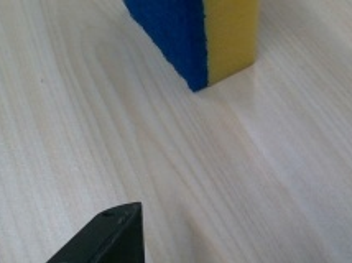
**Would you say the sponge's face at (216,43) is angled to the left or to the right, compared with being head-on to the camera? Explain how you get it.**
Normal (right, down, forward): (0.47, 0.67, -0.58)
Result: right

